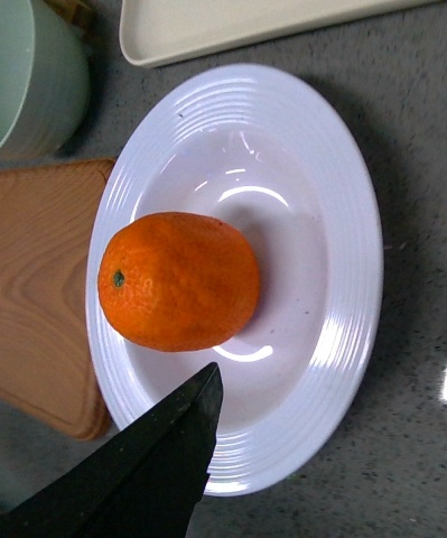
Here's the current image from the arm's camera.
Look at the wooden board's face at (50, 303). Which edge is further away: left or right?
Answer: Left
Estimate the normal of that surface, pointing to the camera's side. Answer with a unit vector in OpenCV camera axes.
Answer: x=-0.77, y=-0.04, z=-0.63
